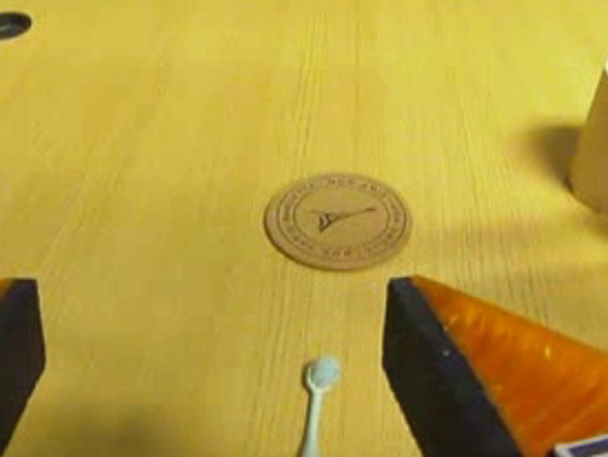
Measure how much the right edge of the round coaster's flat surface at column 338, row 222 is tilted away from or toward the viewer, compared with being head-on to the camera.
7° away

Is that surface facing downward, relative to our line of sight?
no

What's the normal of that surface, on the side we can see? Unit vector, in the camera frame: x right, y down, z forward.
(0.06, -0.65, -0.76)

